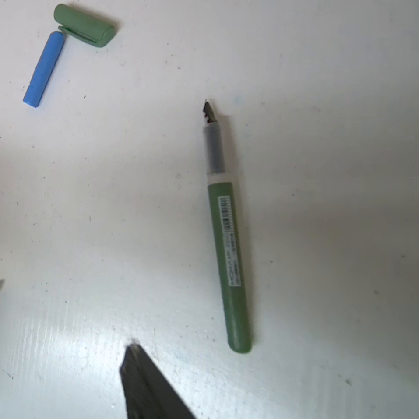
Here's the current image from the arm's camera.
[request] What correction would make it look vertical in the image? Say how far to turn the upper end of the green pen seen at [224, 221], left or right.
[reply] Turn it 8° right.
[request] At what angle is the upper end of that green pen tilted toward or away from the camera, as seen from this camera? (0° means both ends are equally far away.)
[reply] 5° away.
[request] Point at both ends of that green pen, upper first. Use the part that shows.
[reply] [207, 101] and [242, 353]
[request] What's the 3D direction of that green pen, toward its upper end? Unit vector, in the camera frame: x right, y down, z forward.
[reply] x=-0.11, y=-0.99, z=0.11
